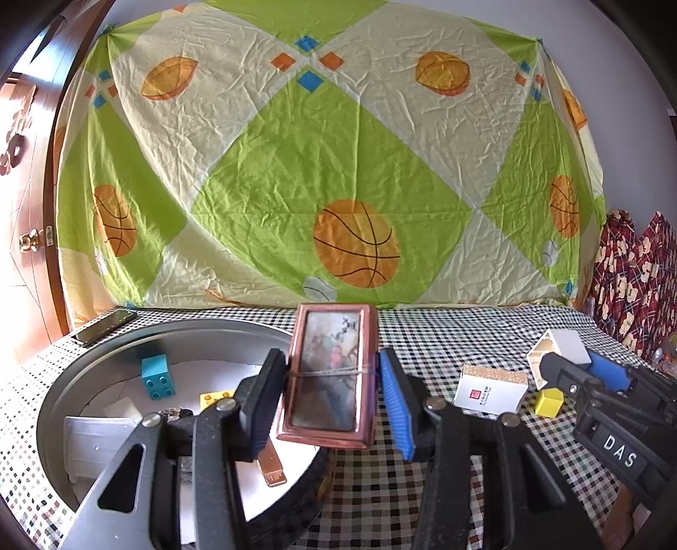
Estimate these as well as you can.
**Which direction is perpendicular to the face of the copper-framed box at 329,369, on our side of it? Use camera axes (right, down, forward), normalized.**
(-0.09, -0.65, -0.75)

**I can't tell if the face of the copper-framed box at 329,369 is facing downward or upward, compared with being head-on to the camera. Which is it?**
upward

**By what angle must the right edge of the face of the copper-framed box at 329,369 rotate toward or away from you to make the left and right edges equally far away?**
turn it away from me by 7°

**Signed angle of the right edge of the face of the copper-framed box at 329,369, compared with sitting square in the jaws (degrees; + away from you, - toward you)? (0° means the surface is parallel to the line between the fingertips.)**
-8

